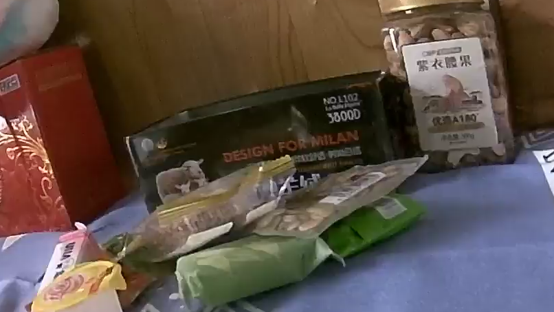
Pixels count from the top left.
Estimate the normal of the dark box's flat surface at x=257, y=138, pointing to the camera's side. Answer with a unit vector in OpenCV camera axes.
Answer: (-0.27, 0.22, -0.94)
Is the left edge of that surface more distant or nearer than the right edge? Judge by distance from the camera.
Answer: More distant.
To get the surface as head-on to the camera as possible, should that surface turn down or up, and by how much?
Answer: Turn it up by 12°.
